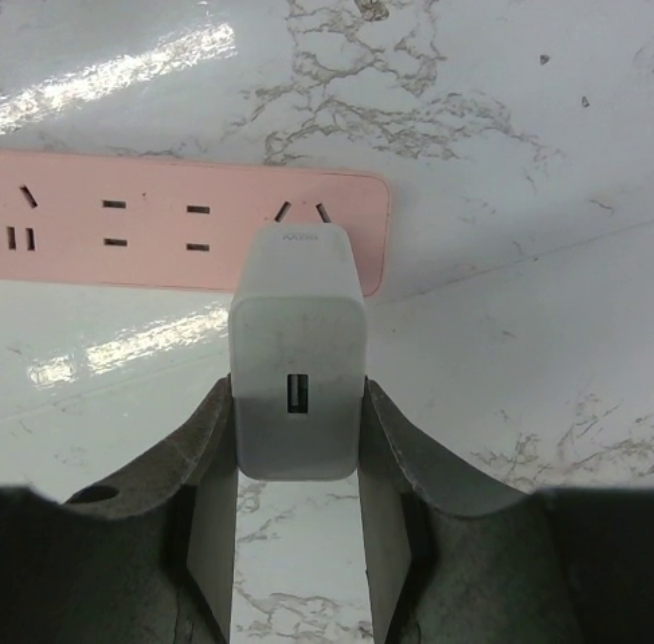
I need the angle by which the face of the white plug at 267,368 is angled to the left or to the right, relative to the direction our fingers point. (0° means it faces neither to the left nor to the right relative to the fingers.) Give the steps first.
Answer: Normal (right, down, forward): (0.05, 0.40, -0.92)
Fingers: (-0.03, -0.76, 0.65)
Result: 1 degree right
